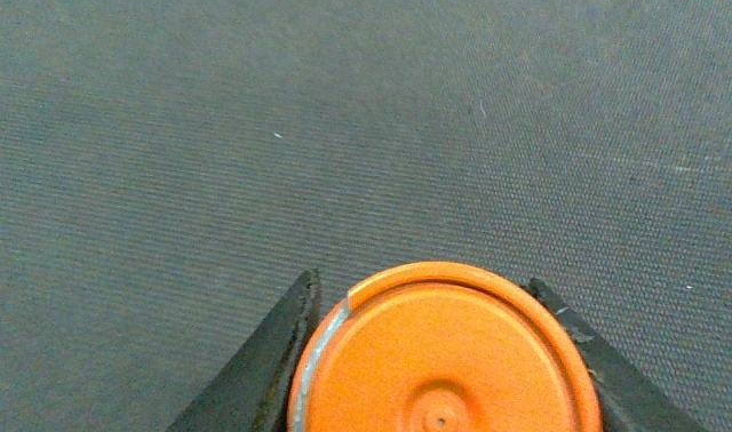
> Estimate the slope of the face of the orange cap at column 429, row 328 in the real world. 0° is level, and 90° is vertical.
4°
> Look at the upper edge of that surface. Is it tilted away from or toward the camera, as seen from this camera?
away from the camera
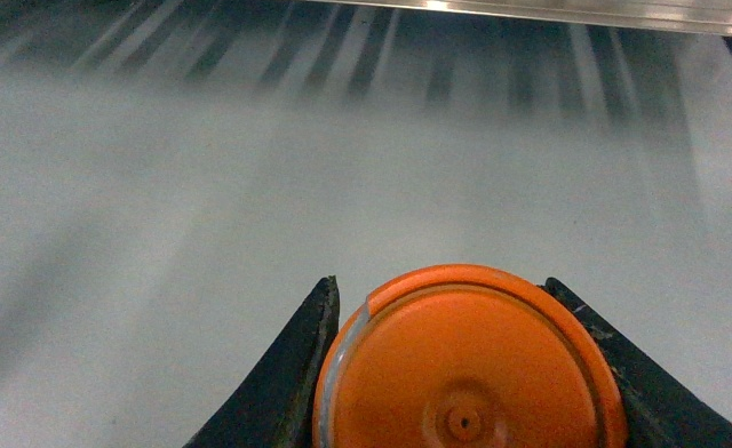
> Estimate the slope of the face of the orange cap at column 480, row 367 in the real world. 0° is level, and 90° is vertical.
16°
